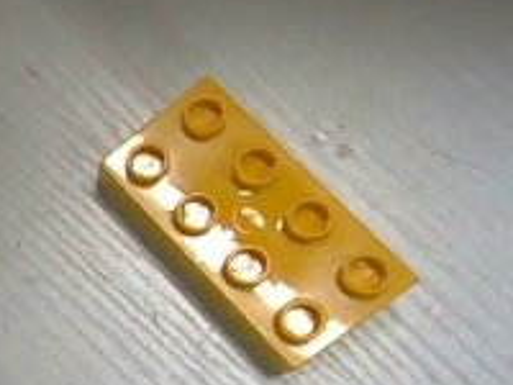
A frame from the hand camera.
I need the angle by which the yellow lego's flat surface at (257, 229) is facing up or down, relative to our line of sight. up by 12°
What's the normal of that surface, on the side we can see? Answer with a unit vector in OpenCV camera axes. x=0.13, y=-0.23, z=-0.96
